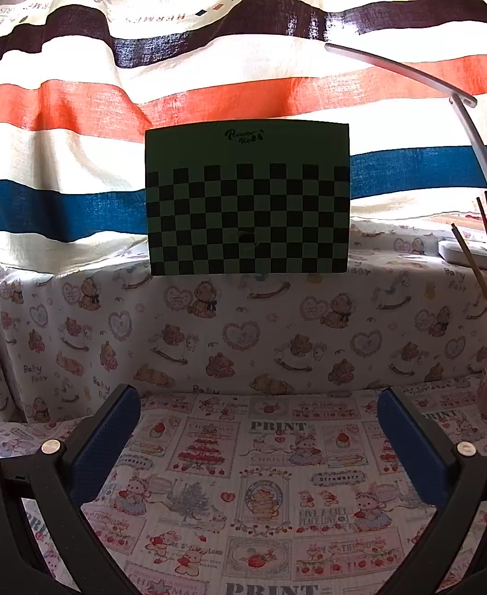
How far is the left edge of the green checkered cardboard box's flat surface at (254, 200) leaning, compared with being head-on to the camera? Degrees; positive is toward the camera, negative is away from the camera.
-1
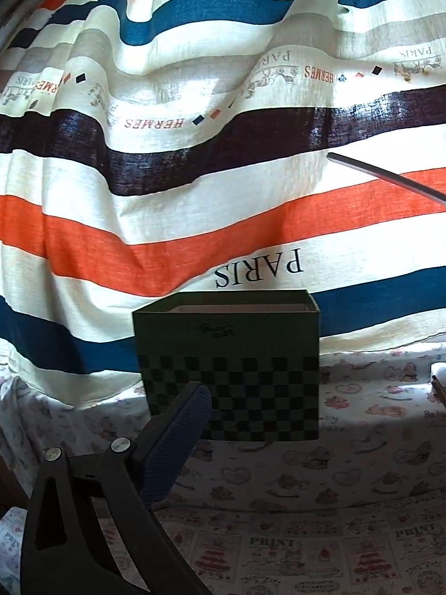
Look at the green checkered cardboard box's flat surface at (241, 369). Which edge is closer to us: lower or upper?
Upper.
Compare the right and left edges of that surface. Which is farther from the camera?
Left.
